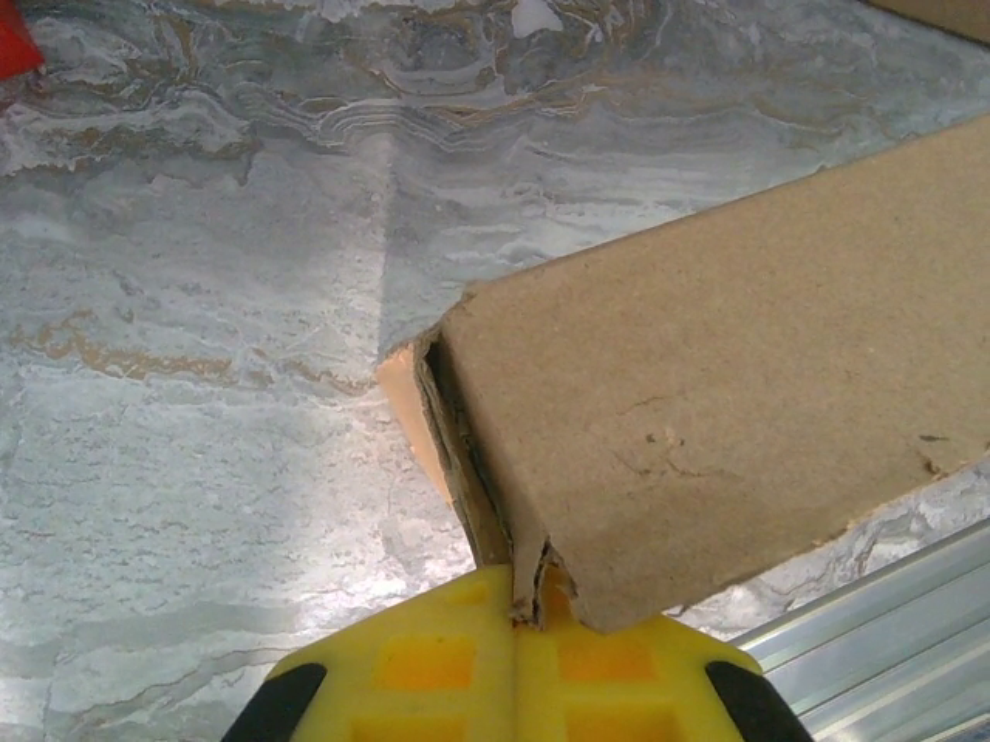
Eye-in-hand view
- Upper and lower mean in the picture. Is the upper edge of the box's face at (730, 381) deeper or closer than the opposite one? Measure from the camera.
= Deeper
